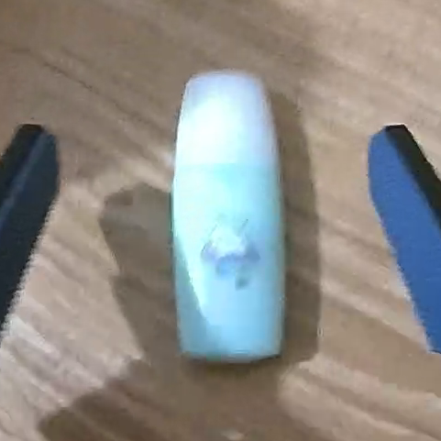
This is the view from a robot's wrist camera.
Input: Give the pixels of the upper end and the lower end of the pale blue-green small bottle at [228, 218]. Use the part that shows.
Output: [219, 71] and [237, 364]
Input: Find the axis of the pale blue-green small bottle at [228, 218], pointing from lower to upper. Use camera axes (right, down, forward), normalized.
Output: x=-0.05, y=-0.93, z=0.36
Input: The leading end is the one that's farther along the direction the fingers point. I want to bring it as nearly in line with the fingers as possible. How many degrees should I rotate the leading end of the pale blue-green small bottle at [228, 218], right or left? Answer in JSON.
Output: {"turn": "right", "degrees": 3}
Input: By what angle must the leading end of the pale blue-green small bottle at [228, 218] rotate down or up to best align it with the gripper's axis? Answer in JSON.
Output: {"turn": "down", "degrees": 31}
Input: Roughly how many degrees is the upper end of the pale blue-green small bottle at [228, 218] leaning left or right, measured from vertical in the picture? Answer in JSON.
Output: {"direction": "left", "degrees": 4}
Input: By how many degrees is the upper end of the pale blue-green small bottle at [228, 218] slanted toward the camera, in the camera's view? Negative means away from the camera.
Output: -23
